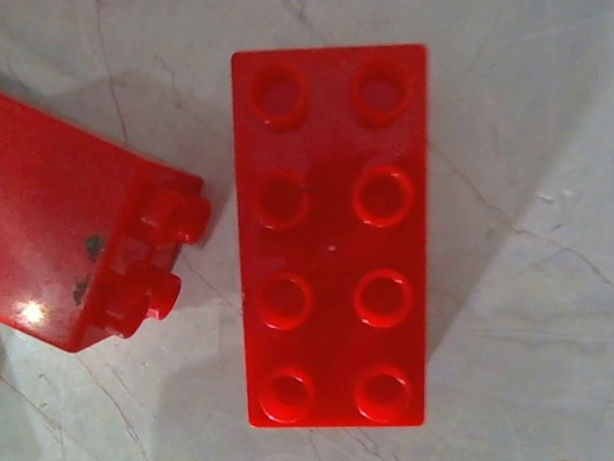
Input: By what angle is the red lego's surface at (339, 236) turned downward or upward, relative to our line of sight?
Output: 1° down
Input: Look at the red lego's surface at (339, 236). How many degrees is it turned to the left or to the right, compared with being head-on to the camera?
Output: 2° left
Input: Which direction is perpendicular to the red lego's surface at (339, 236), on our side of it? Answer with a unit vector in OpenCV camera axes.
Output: x=-0.10, y=0.01, z=-1.00
